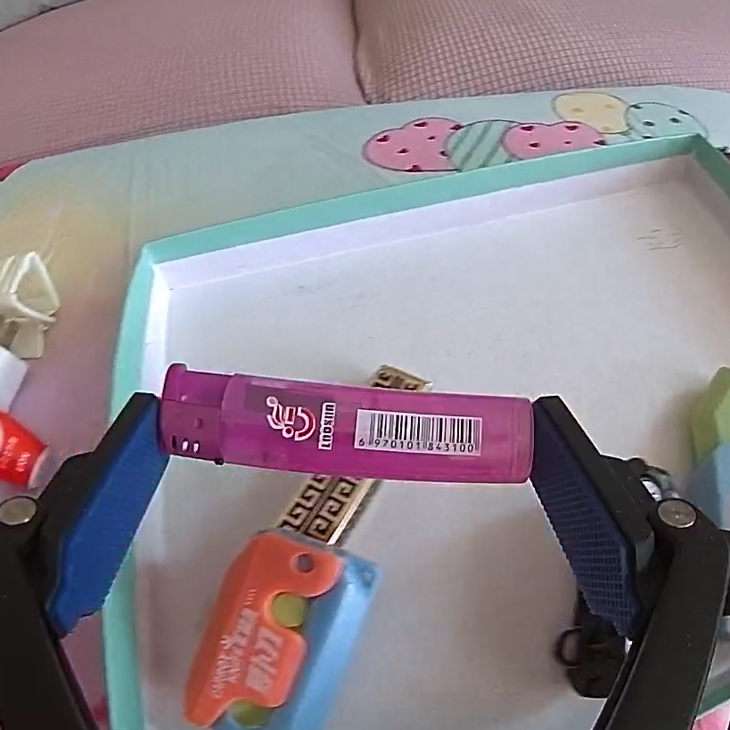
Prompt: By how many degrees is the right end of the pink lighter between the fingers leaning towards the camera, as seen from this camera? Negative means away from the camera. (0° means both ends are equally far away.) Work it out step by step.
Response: Ends: right column 533, row 442; left column 160, row 408
Axis, left to right (right, down, forward): [1.00, 0.09, 0.02]
Result: 0

